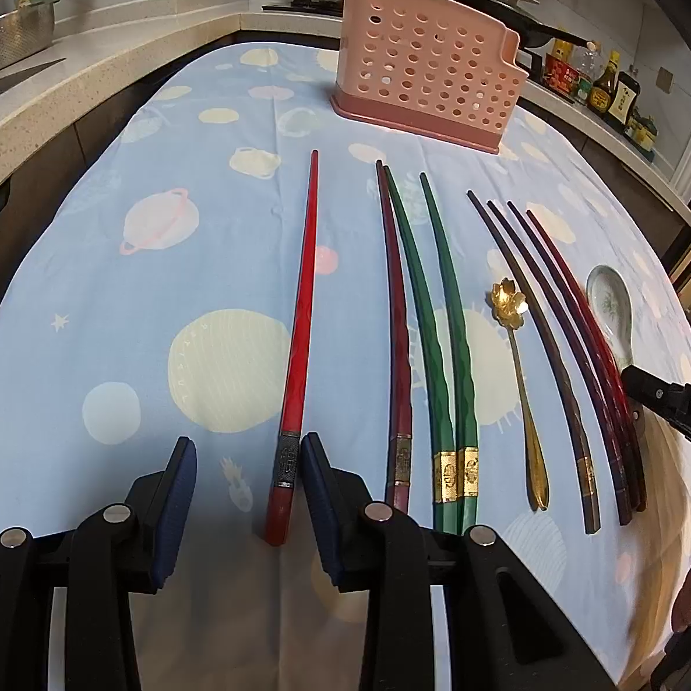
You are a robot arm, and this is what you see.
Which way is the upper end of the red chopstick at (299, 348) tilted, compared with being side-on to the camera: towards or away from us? away
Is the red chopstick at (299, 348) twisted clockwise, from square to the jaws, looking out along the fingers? yes
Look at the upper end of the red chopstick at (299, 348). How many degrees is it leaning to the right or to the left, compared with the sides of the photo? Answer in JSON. {"direction": "right", "degrees": 6}
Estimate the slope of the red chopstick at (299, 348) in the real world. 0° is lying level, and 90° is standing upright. 0°
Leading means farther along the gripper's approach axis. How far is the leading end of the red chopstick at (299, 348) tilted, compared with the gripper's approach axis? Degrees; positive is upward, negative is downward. 45
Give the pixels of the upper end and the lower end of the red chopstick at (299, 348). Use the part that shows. (315, 149) and (273, 546)
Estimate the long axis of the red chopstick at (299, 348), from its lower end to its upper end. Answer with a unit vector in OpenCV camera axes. (0.02, -0.85, 0.53)
